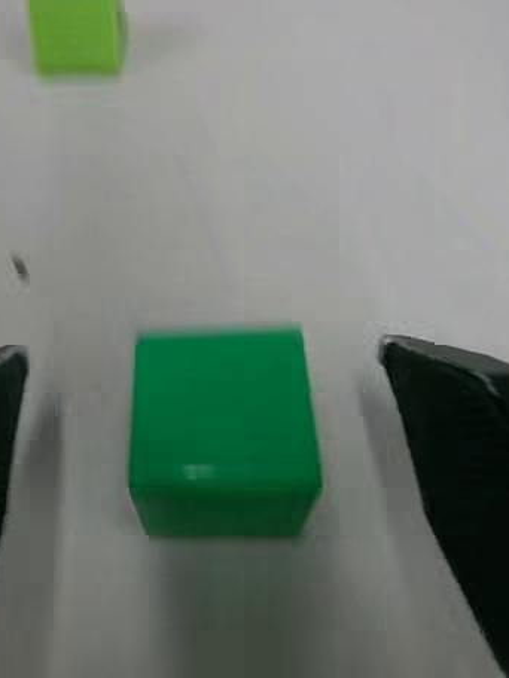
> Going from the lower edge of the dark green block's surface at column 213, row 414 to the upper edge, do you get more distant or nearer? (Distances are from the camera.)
more distant
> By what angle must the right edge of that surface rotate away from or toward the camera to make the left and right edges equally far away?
0°
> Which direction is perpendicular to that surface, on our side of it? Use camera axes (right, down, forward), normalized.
x=0.06, y=-0.51, z=-0.86
